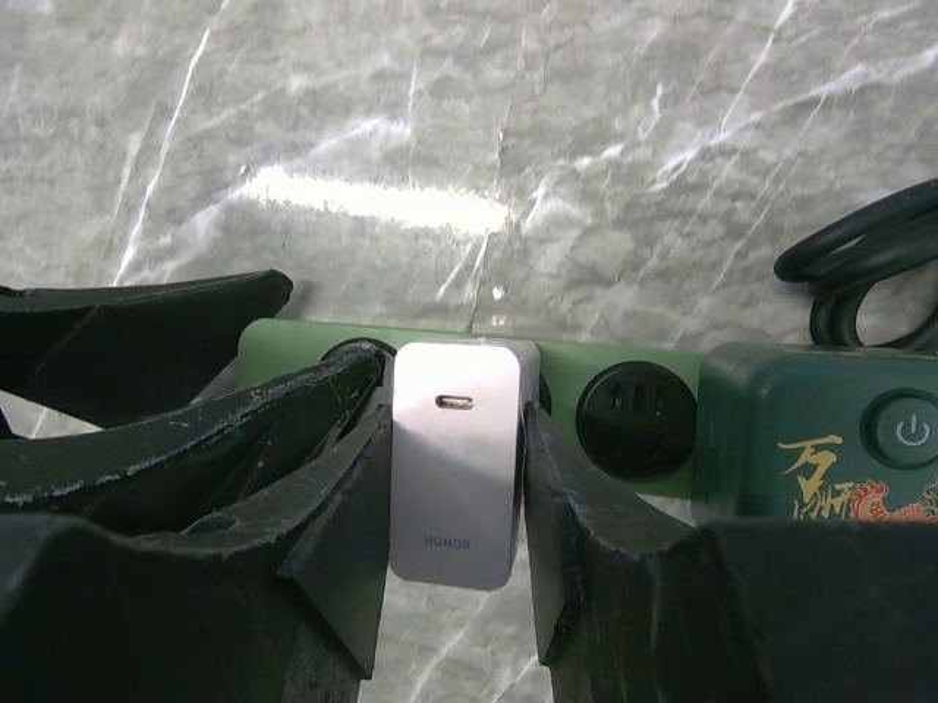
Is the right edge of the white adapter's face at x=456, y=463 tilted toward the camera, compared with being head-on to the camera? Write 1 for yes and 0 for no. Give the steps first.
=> Normal (right, down, forward): [-0.16, -0.02, -0.99]
Result: 1
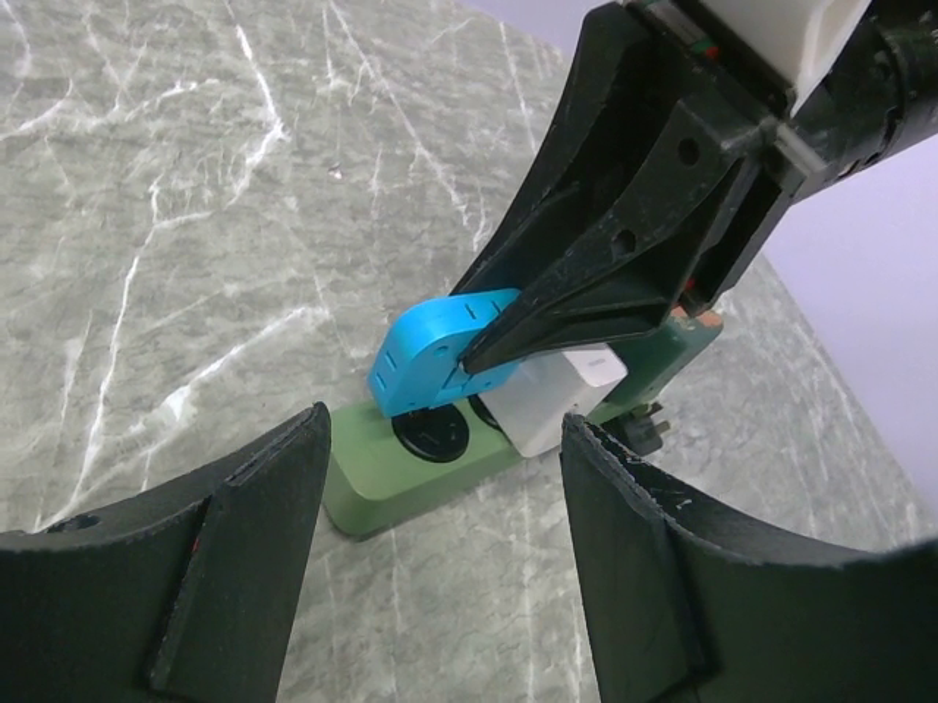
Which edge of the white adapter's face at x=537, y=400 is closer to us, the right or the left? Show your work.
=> Normal (right, down, forward): [-0.72, 0.22, -0.66]
Result: the right edge
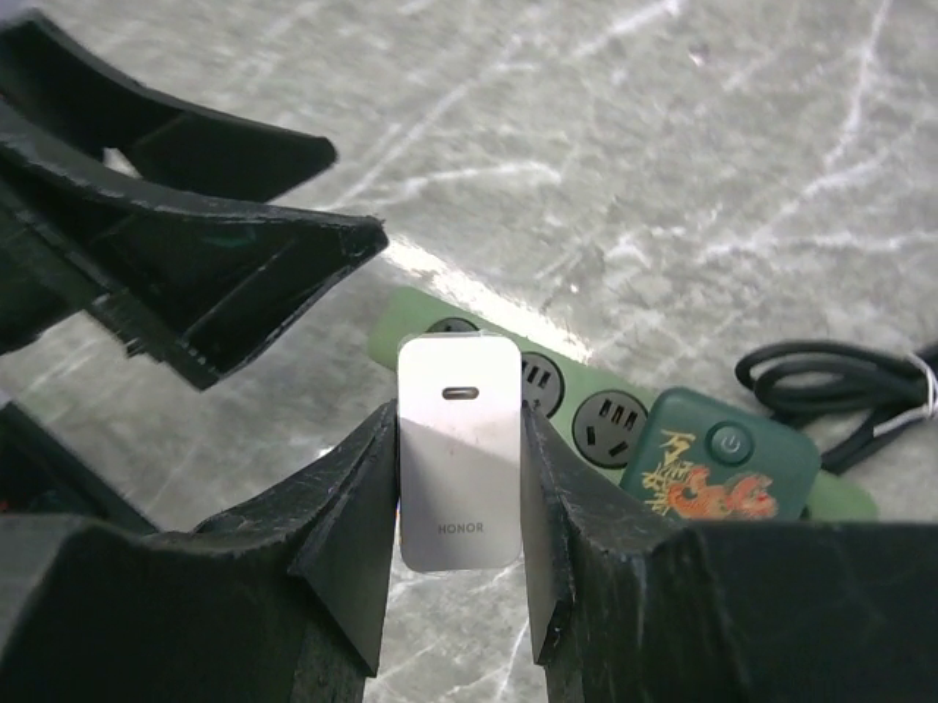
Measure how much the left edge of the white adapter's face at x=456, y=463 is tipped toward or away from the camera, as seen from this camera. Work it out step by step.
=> Normal (right, down, forward): [0.05, 0.05, -1.00]
Result: toward the camera by 2°
